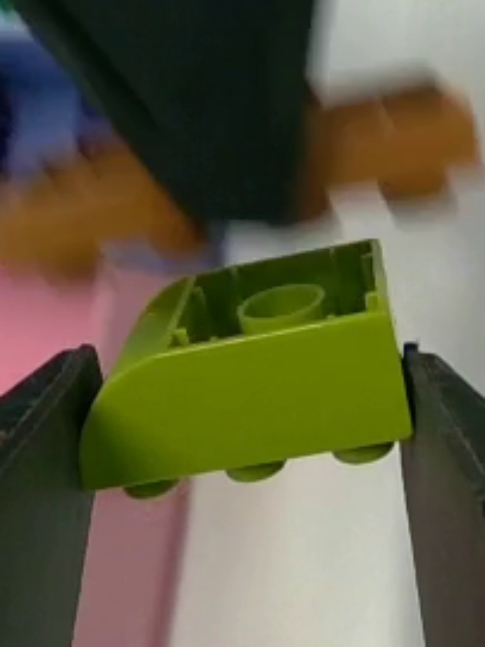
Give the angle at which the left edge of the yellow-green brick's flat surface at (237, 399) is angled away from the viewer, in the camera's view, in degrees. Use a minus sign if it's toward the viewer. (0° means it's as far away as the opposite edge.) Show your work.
Normal (right, down, forward): (-0.10, 0.39, -0.91)
Result: 7
